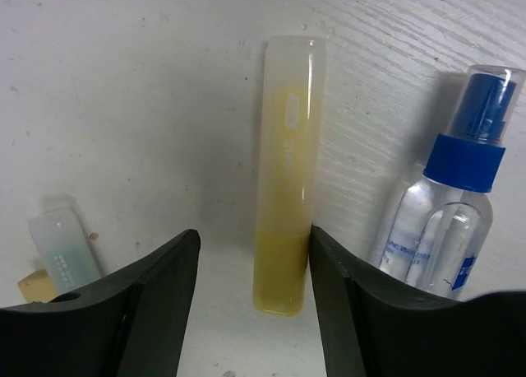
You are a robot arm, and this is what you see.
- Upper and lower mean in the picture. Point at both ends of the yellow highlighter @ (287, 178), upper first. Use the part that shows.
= (299, 35) and (275, 314)
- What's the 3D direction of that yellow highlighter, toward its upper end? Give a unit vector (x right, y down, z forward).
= [0.07, -0.98, -0.17]
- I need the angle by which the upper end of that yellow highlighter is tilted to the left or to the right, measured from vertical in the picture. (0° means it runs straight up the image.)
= To the right by 5°.
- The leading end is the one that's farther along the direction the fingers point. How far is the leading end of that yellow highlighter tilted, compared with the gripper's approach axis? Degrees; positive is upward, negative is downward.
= 51
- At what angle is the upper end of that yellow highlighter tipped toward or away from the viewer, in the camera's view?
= Toward the viewer by 9°.
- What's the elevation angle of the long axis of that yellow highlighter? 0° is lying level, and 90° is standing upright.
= 8°.
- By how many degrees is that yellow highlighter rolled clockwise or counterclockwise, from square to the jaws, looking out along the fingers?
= Clockwise by 6°.
